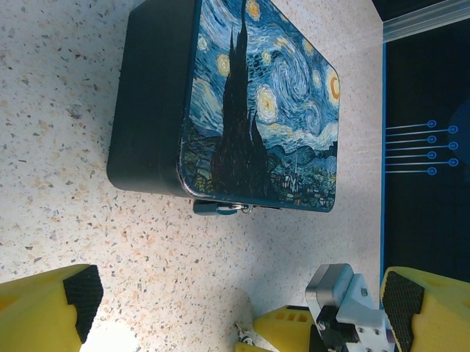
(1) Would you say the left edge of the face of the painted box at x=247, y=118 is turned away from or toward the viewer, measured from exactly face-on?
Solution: Toward.
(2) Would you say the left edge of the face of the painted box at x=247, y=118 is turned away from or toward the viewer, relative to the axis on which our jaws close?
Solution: Toward.
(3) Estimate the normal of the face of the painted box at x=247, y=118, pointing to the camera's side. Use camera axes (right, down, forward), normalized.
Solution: (0.75, -0.01, -0.66)
